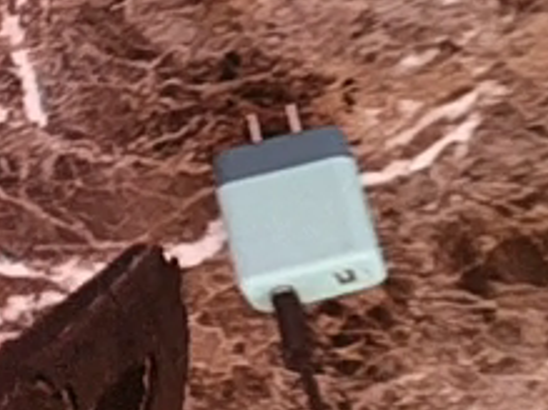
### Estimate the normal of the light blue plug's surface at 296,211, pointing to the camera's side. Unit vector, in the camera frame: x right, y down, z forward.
(-0.16, -0.31, -0.94)

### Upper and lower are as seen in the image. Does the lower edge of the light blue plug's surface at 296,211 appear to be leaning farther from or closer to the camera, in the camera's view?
closer to the camera

